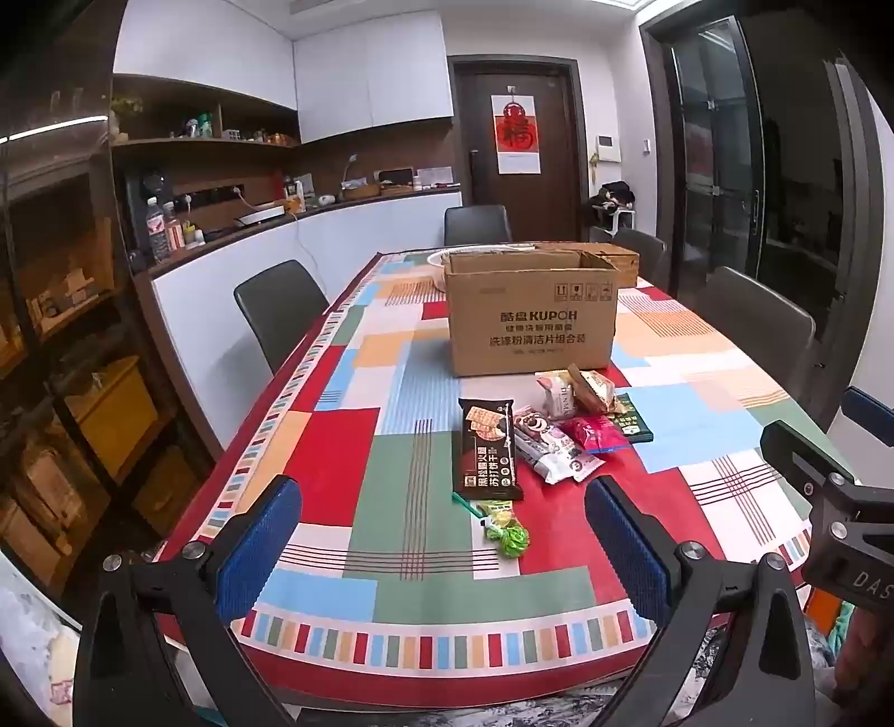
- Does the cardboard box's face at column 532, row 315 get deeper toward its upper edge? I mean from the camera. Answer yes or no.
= No
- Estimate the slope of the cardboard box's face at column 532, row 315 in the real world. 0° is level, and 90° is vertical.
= 90°
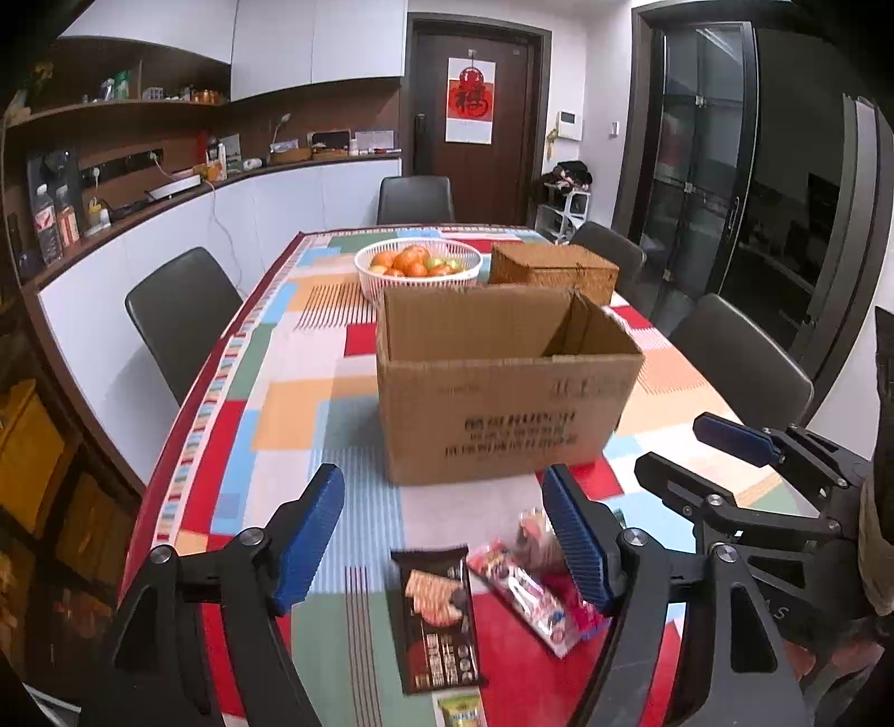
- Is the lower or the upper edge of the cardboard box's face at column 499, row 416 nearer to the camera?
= The upper edge
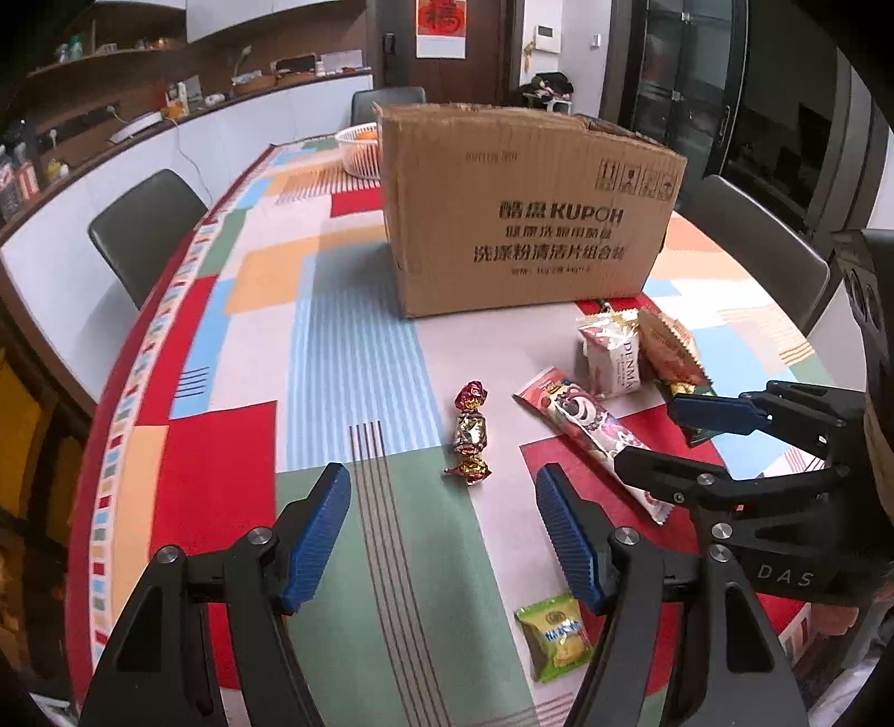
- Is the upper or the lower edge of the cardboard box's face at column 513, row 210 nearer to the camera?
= The upper edge
